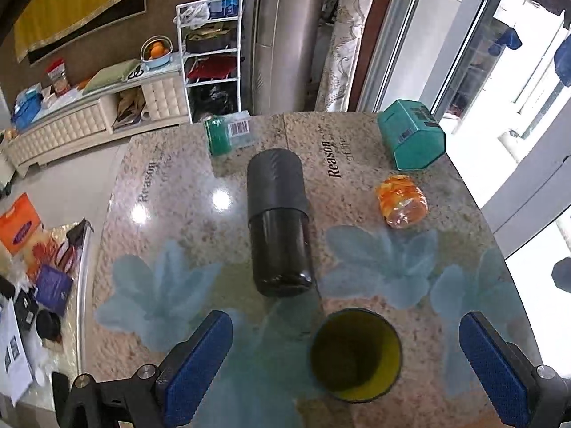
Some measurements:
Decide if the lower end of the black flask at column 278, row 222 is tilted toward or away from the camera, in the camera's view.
toward the camera
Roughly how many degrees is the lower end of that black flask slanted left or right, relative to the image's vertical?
right by 5°
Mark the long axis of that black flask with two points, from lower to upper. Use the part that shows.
column 286, row 297 and column 274, row 148
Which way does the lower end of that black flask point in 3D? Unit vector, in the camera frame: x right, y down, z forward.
[0.09, 0.89, -0.44]
